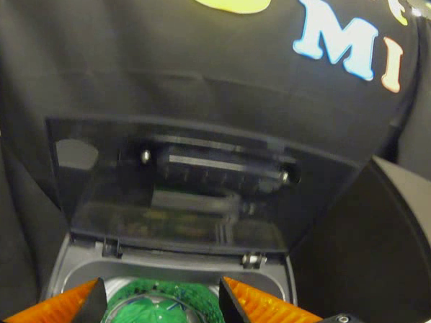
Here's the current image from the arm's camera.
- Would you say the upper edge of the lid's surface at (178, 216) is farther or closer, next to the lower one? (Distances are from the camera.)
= Closer.
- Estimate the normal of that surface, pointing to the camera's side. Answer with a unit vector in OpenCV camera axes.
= [0.12, 0.55, -0.82]
